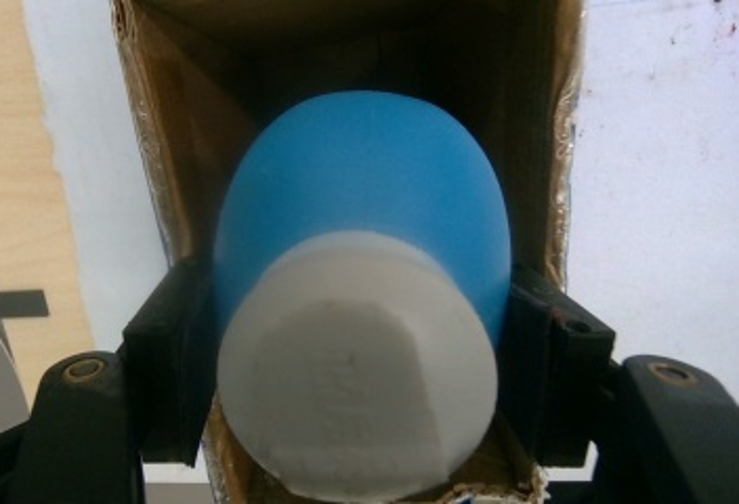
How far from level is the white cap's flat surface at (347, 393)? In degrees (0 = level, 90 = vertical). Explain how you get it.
Normal (right, down, forward): [0.04, 0.21, -0.98]
Up: [0.05, 0.28, -0.96]
Result: 4°

